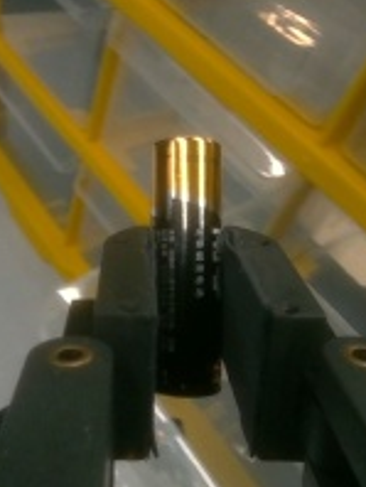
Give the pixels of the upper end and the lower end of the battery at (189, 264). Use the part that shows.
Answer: (187, 136) and (192, 395)
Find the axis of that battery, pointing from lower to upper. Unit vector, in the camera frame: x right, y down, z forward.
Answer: (-0.02, -1.00, 0.06)
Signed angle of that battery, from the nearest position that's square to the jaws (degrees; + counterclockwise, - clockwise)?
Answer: 1
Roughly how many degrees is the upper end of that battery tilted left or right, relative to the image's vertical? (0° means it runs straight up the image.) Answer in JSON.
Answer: {"direction": "left", "degrees": 1}
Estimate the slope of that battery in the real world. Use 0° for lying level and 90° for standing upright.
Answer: 35°
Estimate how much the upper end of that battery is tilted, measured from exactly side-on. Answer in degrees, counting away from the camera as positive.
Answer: 1
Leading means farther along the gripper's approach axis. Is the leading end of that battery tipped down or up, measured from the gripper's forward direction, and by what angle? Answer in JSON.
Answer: {"direction": "up", "degrees": 68}
